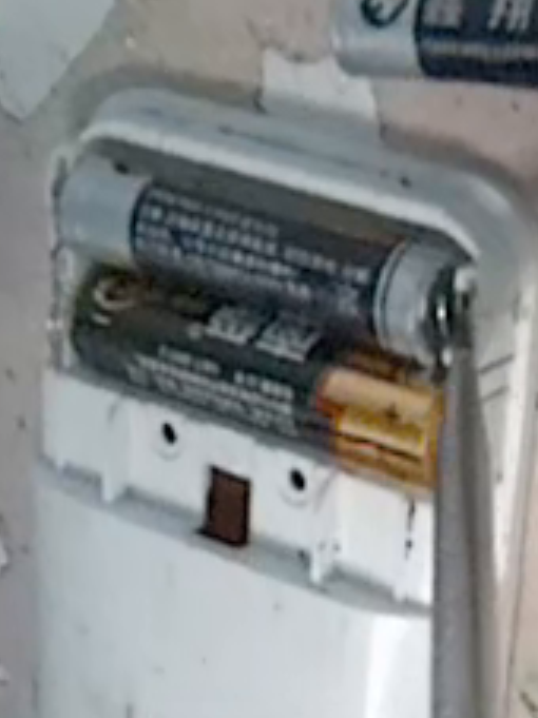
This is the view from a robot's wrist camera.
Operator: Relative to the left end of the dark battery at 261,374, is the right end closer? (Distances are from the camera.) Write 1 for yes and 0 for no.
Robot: 1
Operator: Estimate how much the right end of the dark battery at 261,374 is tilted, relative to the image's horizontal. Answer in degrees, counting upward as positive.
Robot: -18
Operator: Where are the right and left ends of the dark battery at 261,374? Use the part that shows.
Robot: 447,436 and 72,312
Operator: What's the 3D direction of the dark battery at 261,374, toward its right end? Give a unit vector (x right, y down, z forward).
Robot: [0.81, 0.24, -0.54]
